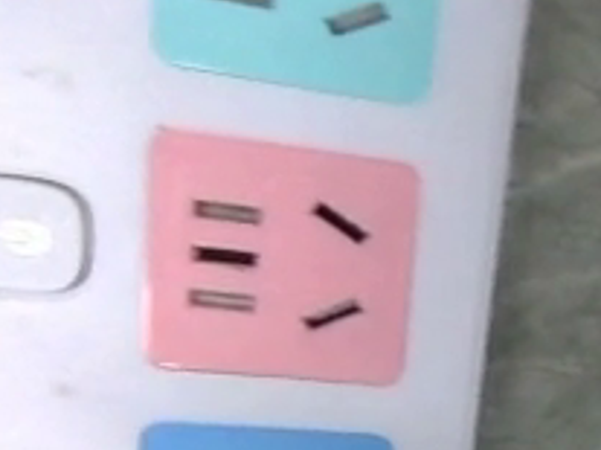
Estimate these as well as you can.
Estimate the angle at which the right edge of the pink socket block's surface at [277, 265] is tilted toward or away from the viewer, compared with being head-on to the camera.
2 deg toward the viewer.
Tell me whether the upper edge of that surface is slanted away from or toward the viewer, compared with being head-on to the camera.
Toward the viewer.
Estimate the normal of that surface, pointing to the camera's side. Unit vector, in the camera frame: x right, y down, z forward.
x=-0.01, y=0.23, z=-0.97
